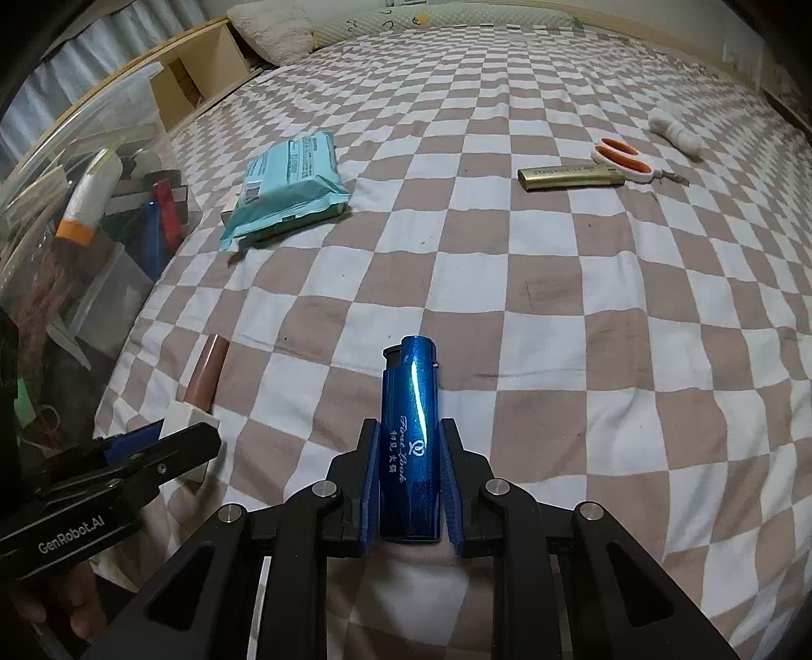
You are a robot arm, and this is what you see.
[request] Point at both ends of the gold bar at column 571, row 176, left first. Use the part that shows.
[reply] column 518, row 180 and column 624, row 175
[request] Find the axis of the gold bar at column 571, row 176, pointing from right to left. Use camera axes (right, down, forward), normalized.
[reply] (-0.97, 0.19, 0.15)
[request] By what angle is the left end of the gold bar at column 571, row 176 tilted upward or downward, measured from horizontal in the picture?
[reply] Downward by 3°.
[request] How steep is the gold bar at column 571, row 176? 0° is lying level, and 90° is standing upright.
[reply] 1°.
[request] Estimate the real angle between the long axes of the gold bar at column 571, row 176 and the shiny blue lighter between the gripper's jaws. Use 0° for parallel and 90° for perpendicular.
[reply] 84°.
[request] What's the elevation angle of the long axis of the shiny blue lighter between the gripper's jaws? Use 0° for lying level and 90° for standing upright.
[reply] 2°.
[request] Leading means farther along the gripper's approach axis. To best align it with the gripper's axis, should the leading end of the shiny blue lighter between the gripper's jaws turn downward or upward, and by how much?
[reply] Turn it downward by 46°.
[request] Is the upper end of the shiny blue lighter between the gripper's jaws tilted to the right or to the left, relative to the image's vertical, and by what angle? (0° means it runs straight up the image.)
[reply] To the right by 1°.
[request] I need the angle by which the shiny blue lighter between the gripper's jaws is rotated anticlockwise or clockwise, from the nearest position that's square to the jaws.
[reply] Clockwise by 1°.
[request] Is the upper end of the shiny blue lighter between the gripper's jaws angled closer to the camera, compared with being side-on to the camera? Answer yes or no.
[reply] No.
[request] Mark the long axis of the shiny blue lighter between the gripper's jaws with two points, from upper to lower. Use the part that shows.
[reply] column 411, row 336 and column 409, row 542
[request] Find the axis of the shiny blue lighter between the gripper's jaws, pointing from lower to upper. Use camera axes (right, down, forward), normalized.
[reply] (0.02, -0.84, 0.54)
